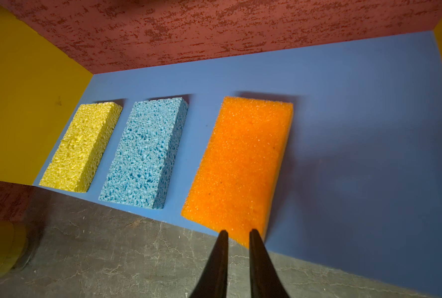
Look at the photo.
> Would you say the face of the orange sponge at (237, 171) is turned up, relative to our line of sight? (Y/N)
Y
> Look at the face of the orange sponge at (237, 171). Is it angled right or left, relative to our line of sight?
left
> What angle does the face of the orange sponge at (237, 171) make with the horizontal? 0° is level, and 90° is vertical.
2°
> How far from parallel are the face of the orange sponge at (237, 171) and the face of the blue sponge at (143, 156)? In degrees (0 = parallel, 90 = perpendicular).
2°
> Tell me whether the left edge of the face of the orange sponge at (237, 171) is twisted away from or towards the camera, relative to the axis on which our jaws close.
away from the camera
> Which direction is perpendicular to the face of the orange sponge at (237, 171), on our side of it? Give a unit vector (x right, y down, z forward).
x=-0.36, y=-0.38, z=-0.85
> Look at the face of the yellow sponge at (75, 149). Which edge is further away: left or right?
the left edge
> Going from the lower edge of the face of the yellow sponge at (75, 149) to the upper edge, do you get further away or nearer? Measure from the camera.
further away
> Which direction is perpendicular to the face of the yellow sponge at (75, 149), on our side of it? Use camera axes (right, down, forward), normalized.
x=-0.37, y=-0.35, z=-0.86
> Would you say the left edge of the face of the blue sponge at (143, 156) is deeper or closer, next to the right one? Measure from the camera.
deeper
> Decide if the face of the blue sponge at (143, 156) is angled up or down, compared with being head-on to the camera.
up
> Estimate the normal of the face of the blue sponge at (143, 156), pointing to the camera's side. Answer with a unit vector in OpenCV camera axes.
x=-0.38, y=-0.35, z=-0.85
